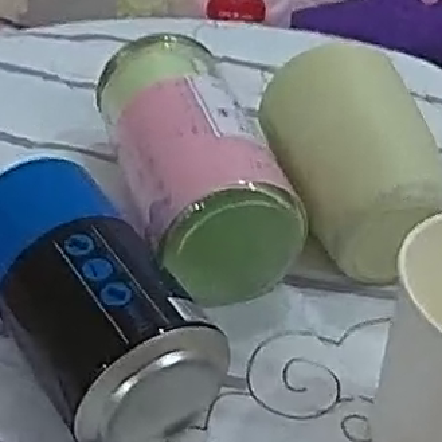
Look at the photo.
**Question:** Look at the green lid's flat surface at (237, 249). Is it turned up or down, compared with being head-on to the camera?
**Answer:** down

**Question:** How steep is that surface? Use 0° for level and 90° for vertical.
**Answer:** 87°

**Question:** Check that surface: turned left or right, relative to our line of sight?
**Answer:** right

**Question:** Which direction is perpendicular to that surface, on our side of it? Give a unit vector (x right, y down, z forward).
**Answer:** [0.30, 0.57, -0.76]

